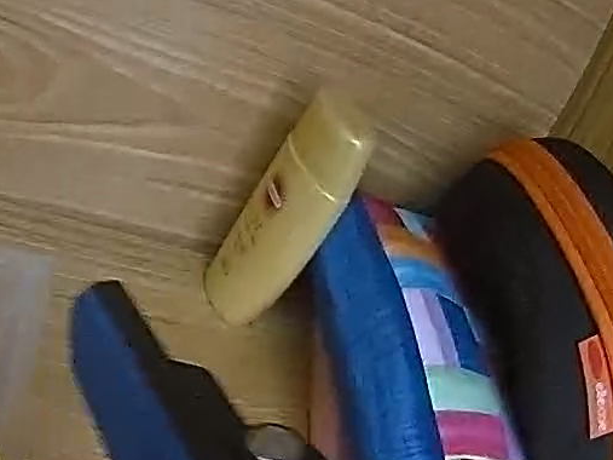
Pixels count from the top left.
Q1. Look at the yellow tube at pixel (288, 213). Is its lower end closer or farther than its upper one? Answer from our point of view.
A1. farther

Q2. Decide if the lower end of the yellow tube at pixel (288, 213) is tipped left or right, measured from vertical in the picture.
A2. left

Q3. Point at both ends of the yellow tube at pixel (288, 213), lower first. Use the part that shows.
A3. (217, 318) and (352, 105)

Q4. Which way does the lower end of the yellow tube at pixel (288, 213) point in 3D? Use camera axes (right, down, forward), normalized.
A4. (-0.51, 0.73, 0.46)

